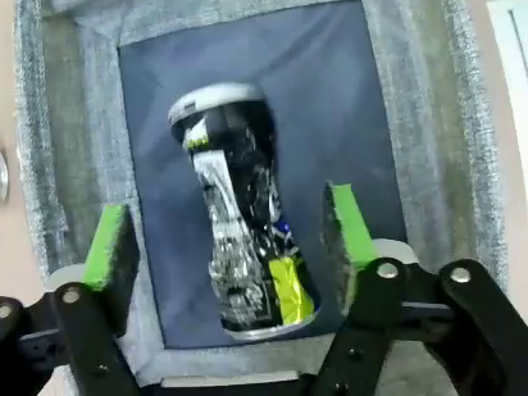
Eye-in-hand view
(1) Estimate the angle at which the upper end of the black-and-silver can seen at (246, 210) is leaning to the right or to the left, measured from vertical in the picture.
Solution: 11° left
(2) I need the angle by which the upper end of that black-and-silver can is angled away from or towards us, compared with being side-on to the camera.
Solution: 4° towards
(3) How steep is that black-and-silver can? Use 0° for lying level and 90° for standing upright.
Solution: 0°
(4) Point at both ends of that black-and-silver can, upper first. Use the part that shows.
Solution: (220, 83) and (271, 337)
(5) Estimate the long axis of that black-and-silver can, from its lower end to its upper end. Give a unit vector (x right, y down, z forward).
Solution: x=-0.20, y=-0.98, z=-0.05
